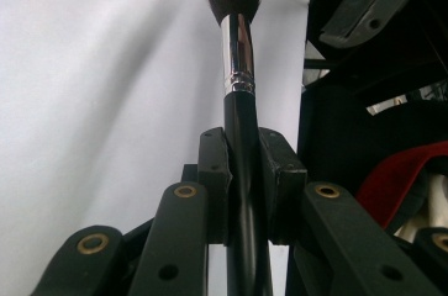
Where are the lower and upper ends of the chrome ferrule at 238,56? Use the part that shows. 240,95 and 235,14
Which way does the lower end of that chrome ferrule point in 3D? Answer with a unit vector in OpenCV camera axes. x=0.02, y=0.91, z=-0.40
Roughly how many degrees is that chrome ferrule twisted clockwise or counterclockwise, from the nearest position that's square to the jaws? 1 degree CCW
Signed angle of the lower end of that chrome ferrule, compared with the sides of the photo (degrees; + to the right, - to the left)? 3
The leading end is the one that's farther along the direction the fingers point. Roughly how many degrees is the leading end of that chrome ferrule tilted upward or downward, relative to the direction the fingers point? 48 degrees up
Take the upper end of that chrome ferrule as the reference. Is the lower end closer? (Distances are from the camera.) Yes
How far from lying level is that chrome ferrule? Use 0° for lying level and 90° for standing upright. 4 degrees
